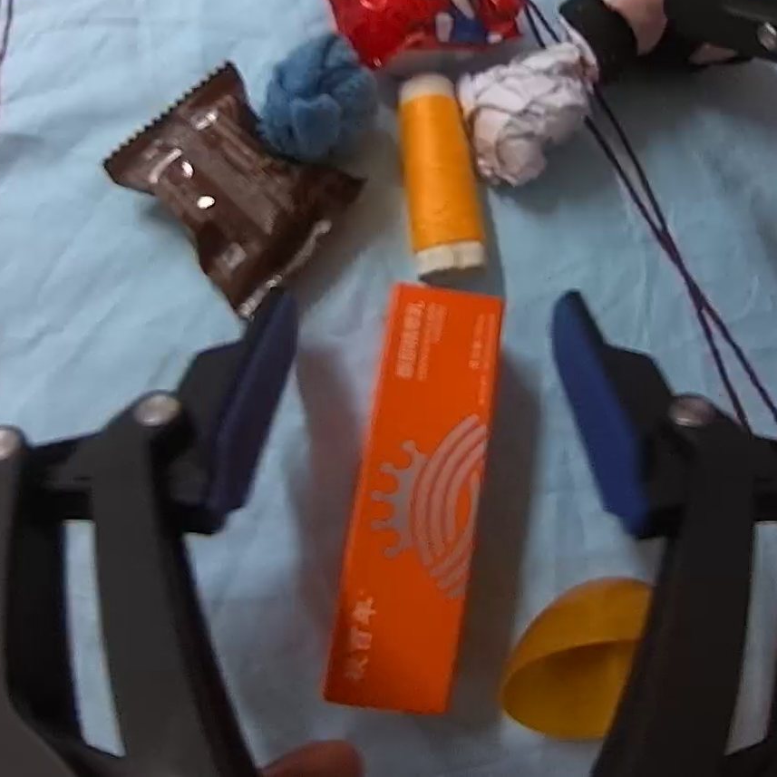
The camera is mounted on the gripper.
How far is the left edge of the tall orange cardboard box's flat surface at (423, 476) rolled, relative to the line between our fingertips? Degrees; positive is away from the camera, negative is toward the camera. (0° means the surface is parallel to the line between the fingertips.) -5
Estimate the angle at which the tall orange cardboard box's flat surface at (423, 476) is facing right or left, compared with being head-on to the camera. 6 degrees right
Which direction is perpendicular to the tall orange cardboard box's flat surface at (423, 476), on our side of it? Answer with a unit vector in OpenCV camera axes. x=0.05, y=-0.18, z=-0.98
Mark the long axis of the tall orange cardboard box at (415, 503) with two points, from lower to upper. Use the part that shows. (374, 709) and (451, 290)
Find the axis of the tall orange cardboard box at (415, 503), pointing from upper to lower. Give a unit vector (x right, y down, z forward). x=-0.19, y=0.96, z=-0.19
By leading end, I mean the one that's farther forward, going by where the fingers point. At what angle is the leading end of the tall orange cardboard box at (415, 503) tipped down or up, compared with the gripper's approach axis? 41 degrees up
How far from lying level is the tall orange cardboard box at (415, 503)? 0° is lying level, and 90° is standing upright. 1 degree
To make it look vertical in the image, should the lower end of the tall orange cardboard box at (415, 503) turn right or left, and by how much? turn it 10 degrees right
